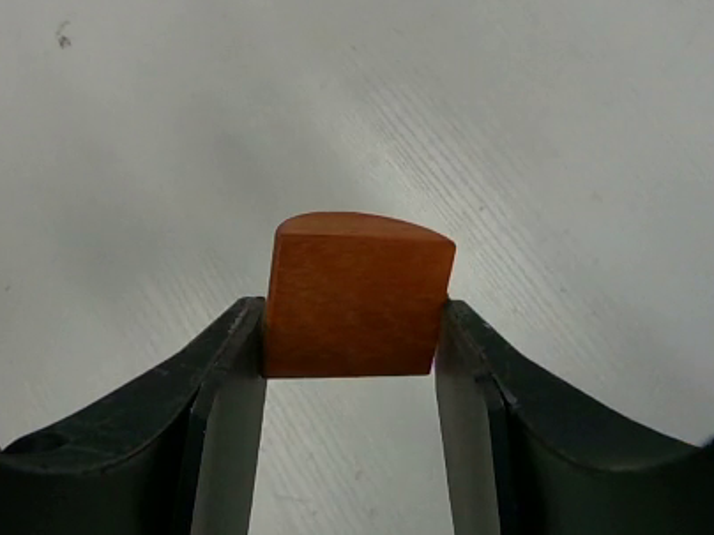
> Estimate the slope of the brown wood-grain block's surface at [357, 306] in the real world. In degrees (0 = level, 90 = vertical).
38°.
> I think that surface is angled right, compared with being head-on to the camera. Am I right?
Yes.
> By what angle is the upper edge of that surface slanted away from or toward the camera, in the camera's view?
27° toward the camera.
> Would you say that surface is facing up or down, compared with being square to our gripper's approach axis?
Up.
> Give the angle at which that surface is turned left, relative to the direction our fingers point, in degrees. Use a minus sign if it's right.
-15
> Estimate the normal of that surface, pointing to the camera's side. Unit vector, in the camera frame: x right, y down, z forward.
[0.22, 0.39, -0.89]
